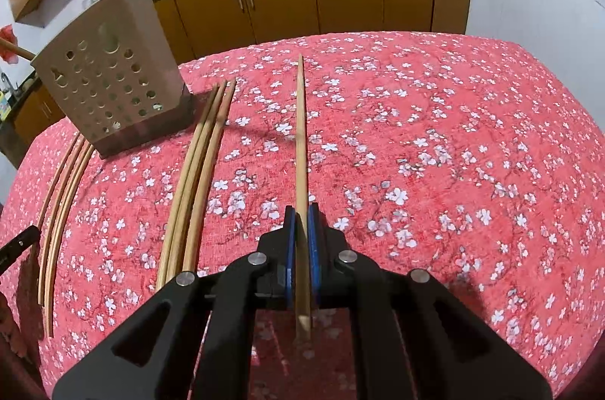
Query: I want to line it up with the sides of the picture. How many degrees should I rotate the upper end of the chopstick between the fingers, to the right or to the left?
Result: turn it to the right by 1 degree
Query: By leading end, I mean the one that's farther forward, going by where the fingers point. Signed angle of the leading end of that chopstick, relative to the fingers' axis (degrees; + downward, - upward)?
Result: -33
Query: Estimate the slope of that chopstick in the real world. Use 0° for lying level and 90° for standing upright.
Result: 2 degrees
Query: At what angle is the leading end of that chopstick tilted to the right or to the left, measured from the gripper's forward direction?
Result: to the left by 1 degree
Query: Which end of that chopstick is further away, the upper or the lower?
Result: the upper end
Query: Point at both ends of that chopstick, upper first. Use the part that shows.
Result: <300, 54> and <303, 340>
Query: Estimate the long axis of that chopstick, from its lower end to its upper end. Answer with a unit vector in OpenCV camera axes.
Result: (-0.01, -0.86, 0.51)
